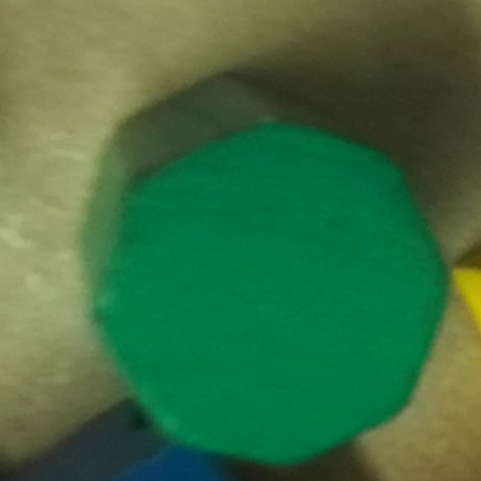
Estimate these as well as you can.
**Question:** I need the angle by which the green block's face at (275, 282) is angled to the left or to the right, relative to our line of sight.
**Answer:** right by 8°

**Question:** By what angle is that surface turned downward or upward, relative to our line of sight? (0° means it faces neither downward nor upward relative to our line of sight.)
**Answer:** down by 11°

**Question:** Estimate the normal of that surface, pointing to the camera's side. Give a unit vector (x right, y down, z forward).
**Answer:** [0.11, 0.16, -0.98]

